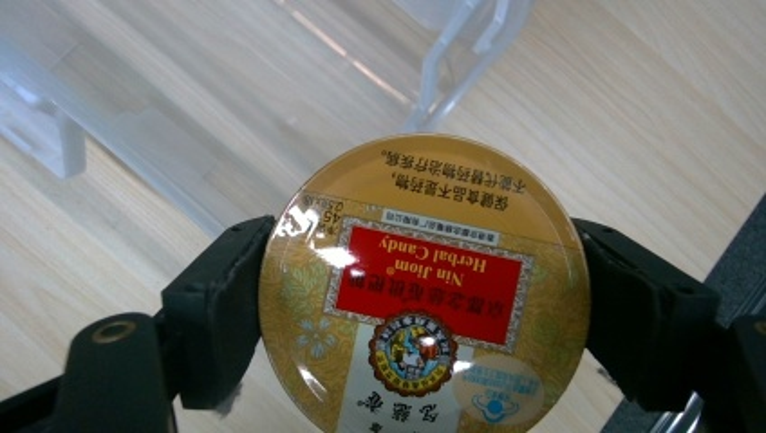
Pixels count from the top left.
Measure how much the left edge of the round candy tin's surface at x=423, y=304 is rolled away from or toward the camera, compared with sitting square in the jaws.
Away from the camera by 5°

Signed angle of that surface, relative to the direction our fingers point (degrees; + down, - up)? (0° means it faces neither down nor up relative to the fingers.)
-17

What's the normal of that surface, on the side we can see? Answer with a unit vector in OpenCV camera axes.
(-0.08, 0.00, -1.00)

